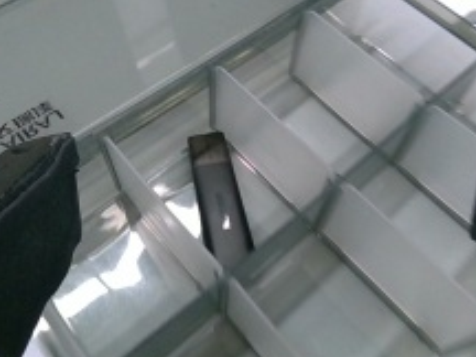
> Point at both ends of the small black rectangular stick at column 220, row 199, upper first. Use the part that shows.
column 205, row 133 and column 235, row 266
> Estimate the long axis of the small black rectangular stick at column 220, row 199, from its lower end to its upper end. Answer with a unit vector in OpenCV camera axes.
[-0.22, -0.88, 0.43]
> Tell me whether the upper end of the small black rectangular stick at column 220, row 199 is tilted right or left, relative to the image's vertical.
Left.
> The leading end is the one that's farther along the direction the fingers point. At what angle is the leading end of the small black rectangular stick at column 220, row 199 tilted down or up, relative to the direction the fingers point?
44 degrees up.
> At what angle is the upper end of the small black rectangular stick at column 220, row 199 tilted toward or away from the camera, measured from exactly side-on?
24 degrees away from the camera.
